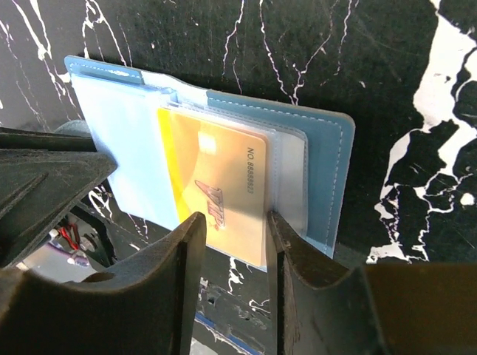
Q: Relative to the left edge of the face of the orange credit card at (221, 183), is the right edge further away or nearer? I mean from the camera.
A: nearer
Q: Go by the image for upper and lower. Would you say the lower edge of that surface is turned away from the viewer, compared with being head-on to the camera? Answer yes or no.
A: yes
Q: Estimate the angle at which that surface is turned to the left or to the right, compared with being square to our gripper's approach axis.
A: 30° left
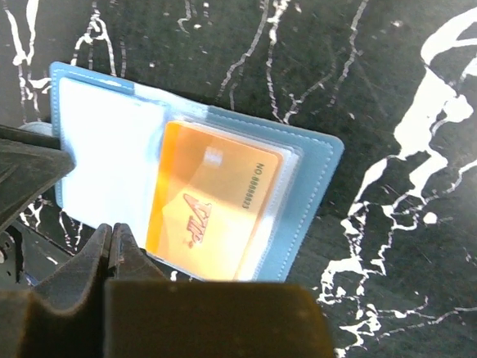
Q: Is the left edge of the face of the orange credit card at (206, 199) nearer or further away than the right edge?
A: further away
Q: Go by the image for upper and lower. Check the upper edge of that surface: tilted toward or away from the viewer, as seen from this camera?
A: toward
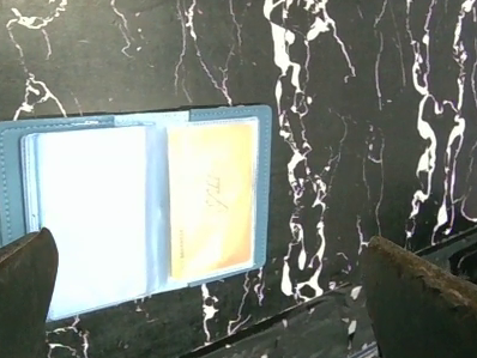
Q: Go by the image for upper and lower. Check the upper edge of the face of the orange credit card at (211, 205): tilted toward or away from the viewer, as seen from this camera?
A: toward
